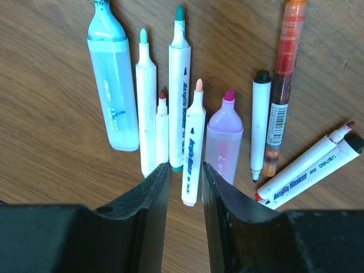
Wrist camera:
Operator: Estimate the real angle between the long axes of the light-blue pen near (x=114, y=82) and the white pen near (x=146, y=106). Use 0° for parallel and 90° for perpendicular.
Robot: 3 degrees
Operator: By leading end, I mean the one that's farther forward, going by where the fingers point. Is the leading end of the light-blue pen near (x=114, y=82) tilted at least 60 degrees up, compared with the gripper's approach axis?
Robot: yes
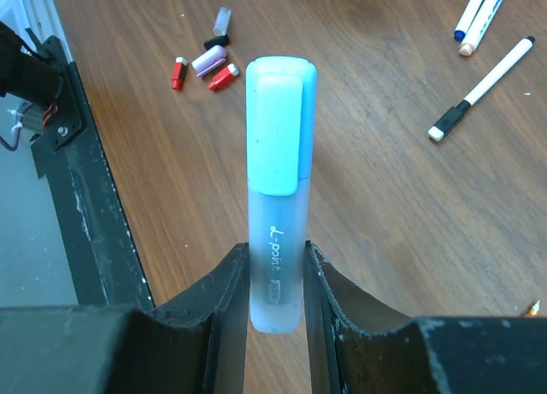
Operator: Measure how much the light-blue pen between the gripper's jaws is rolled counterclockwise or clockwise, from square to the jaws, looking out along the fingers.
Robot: clockwise by 2 degrees
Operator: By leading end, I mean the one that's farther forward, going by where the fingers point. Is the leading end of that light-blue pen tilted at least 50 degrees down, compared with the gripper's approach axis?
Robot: no
